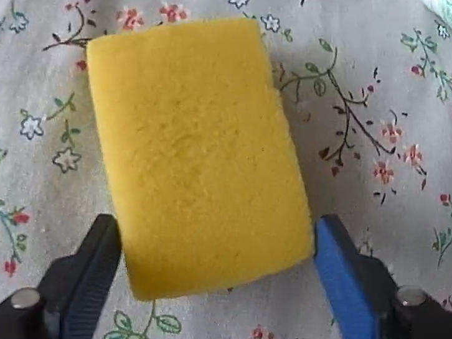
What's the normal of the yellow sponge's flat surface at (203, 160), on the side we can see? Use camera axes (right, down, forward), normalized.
x=0.22, y=-0.13, z=-0.97

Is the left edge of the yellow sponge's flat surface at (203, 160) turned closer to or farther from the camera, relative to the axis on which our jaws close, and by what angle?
closer by 11 degrees

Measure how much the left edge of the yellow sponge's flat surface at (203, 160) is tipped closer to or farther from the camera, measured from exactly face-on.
closer by 10 degrees

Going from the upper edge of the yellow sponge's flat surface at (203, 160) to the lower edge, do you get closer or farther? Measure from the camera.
closer

